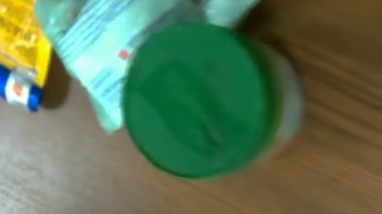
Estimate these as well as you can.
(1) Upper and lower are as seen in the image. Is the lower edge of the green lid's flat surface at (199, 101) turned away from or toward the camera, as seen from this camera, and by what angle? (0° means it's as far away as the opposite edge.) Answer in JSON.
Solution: {"direction": "away", "degrees": 1}
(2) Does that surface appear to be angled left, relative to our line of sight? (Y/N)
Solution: Y
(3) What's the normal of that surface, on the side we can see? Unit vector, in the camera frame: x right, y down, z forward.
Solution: [-0.37, 0.02, -0.93]
